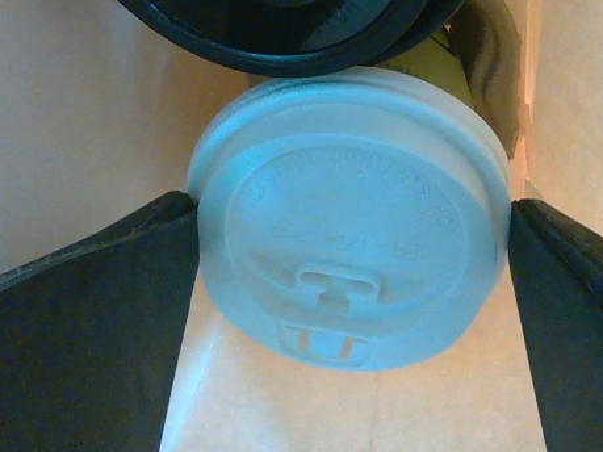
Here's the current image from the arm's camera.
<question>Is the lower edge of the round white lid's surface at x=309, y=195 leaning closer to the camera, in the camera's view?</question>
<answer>No</answer>
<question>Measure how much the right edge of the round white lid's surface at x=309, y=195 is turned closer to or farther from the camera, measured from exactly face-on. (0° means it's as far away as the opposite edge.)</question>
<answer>8° closer</answer>
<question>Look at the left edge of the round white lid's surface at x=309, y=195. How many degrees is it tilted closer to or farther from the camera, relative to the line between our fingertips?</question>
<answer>2° farther</answer>
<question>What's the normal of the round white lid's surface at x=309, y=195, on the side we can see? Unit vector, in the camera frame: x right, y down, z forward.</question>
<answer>x=-0.13, y=0.53, z=-0.84</answer>
